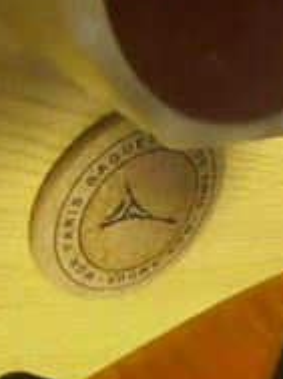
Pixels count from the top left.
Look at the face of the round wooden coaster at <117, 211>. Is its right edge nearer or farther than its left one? farther
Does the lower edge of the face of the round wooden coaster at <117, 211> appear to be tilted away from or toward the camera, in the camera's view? away from the camera
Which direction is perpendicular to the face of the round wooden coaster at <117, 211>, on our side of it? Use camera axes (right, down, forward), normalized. (0.66, 0.42, -0.62)
